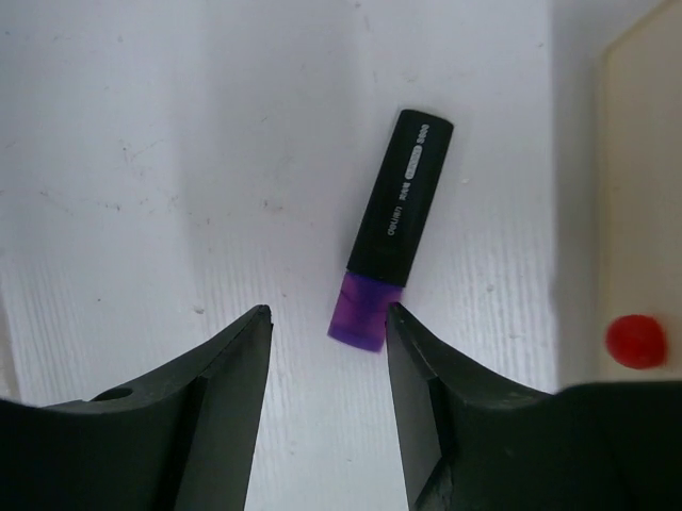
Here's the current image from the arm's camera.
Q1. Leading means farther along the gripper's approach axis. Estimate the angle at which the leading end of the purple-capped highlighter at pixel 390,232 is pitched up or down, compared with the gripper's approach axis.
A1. up by 44°

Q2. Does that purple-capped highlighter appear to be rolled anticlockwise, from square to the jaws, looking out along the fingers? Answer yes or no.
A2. no

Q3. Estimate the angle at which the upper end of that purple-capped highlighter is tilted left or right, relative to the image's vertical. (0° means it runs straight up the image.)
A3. right by 18°

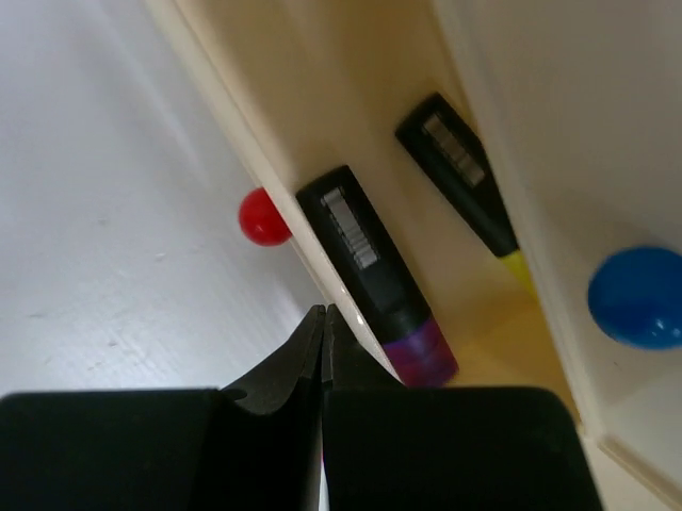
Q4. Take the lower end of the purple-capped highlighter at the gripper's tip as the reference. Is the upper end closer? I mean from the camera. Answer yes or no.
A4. yes

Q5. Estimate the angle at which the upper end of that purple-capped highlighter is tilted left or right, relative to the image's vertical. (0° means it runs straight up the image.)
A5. left by 30°

